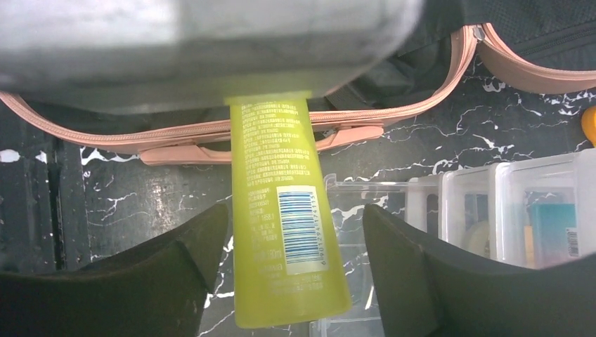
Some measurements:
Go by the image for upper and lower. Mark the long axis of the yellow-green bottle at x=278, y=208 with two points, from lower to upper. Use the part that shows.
x=293, y=323 and x=265, y=100
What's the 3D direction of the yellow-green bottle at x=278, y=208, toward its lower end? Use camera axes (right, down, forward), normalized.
[0.15, 0.86, -0.49]
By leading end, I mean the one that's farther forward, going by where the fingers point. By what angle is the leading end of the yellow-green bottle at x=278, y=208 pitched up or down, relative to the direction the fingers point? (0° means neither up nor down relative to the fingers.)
up by 11 degrees
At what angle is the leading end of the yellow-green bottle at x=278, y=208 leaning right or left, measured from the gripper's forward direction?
left by 8 degrees
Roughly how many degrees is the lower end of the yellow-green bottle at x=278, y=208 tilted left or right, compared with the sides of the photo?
right by 7 degrees
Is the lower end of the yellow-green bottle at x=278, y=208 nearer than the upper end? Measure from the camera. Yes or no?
yes
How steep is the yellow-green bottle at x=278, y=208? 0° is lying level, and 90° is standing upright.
23 degrees
